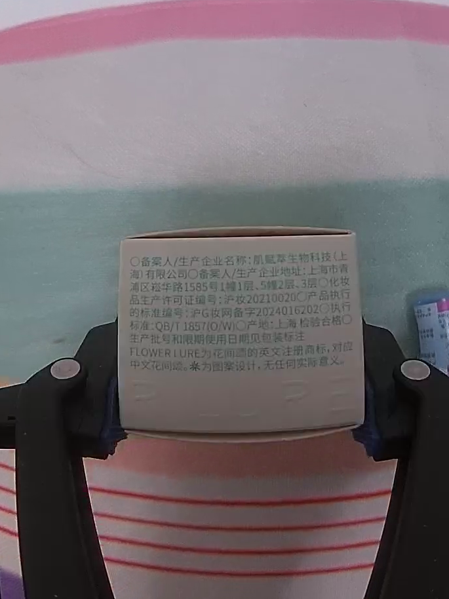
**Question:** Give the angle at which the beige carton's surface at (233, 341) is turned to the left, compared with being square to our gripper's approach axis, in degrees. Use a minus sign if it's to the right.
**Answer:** 2

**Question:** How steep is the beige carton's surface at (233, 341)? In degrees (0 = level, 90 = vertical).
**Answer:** 3°

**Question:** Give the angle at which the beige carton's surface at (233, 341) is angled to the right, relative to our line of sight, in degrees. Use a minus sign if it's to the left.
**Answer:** -1

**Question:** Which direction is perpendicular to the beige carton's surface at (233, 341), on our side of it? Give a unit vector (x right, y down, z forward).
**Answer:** (-0.04, -0.10, -0.99)

